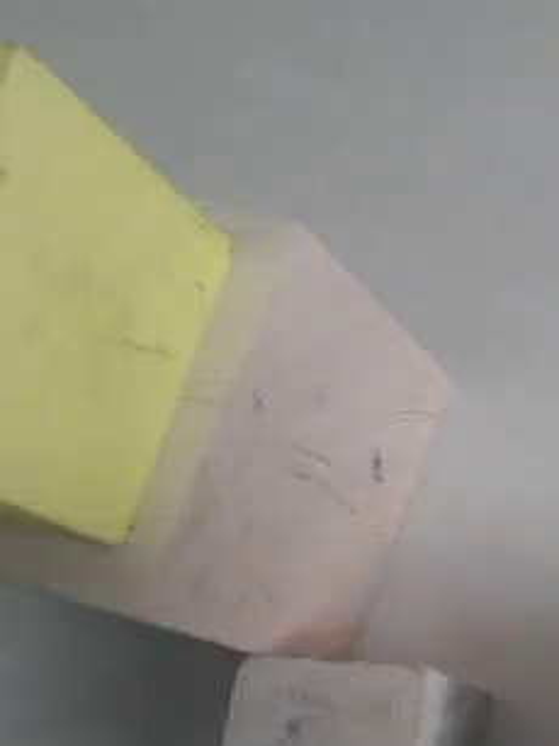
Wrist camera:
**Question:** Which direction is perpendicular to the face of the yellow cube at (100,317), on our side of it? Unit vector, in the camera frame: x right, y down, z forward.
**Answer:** (0.83, 0.17, -0.53)

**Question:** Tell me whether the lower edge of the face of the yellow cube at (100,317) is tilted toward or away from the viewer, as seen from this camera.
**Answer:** Away

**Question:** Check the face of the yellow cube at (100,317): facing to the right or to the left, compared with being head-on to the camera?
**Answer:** Right

